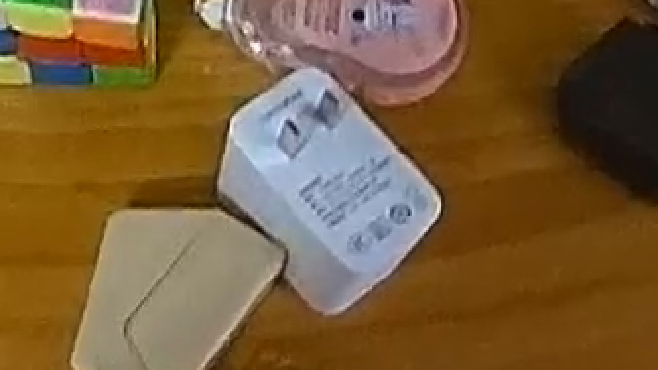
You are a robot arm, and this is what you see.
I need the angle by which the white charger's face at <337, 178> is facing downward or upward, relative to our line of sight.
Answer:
17 degrees upward.
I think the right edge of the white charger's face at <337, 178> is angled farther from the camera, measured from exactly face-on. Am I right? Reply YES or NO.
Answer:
YES
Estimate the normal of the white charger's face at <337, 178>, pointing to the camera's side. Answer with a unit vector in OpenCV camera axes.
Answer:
x=0.15, y=-0.29, z=-0.95
